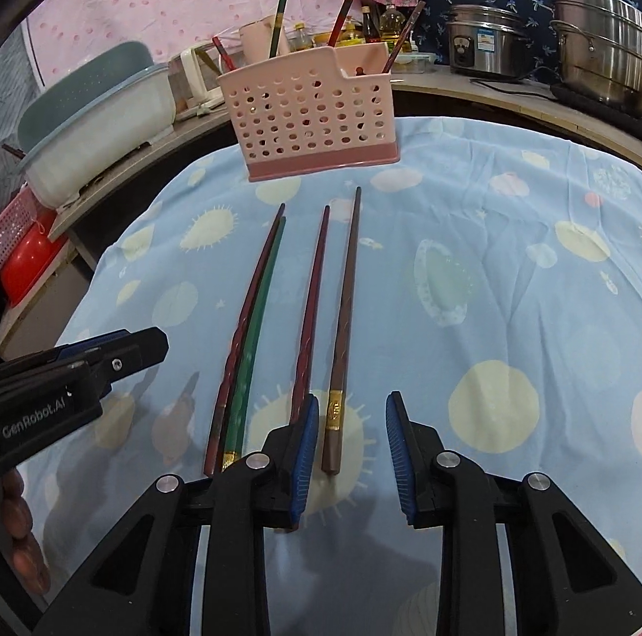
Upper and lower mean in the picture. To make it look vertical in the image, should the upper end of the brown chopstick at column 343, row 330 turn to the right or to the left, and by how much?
turn it 6° to the left
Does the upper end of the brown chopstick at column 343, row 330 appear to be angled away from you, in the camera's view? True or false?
true
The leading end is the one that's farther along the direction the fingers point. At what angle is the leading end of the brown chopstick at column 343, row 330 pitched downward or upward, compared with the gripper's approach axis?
39° upward
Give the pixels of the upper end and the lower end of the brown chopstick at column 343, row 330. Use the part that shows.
column 358, row 187 and column 329, row 474
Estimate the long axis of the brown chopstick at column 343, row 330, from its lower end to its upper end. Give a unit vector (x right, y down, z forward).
x=0.13, y=-0.78, z=0.61
